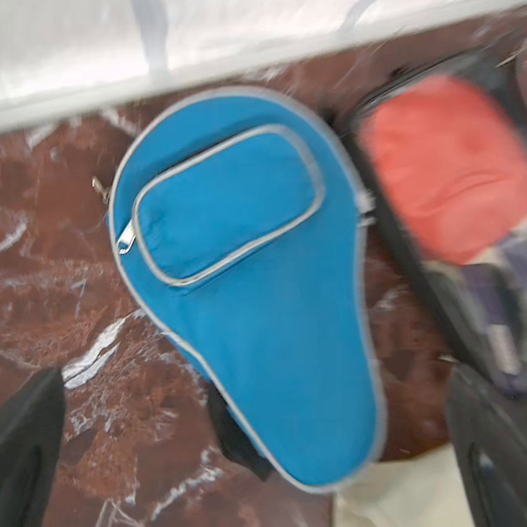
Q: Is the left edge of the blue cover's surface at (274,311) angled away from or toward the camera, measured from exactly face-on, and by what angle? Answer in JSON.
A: {"direction": "toward", "degrees": 5}
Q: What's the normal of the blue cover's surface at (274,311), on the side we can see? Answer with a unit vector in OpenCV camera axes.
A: (0.06, 0.01, -1.00)
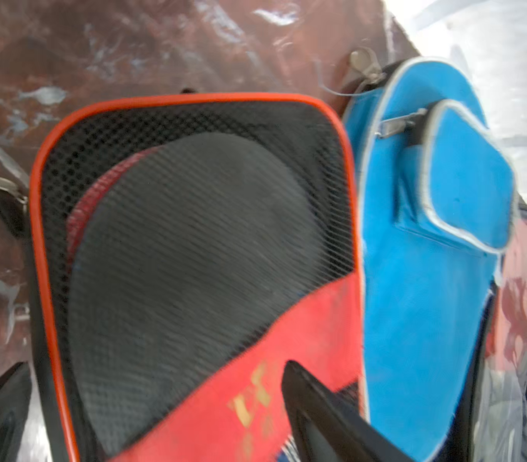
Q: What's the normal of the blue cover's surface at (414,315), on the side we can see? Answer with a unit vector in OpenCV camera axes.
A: (0.62, 0.05, -0.79)
